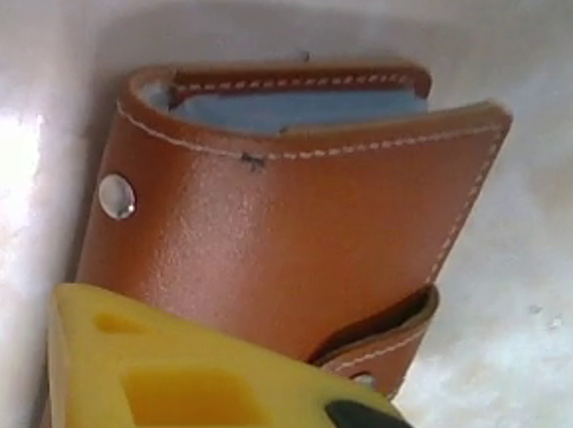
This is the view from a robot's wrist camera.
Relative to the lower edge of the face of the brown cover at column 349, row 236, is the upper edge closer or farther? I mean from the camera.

closer

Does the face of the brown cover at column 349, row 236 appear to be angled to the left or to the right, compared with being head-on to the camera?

right

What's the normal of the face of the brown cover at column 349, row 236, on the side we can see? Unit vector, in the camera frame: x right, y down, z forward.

(0.65, 0.54, -0.53)

